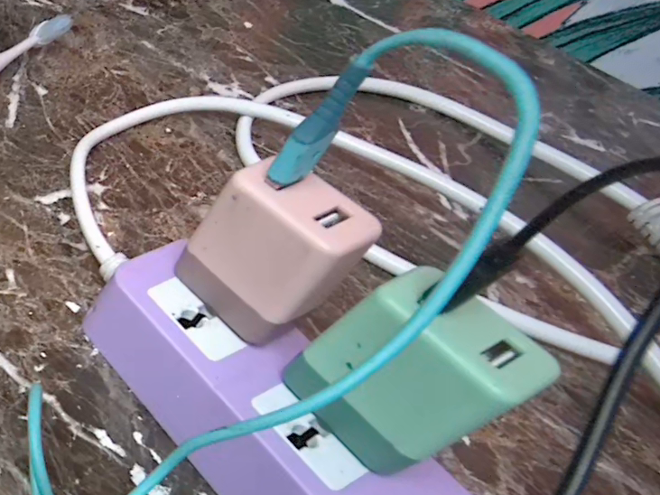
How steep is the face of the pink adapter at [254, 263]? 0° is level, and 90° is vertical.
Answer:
90°.
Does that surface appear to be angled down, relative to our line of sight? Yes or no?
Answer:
Yes.
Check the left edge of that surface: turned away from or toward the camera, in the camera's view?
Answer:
Away.
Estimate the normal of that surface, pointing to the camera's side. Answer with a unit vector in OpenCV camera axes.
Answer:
x=-0.47, y=0.31, z=-0.83
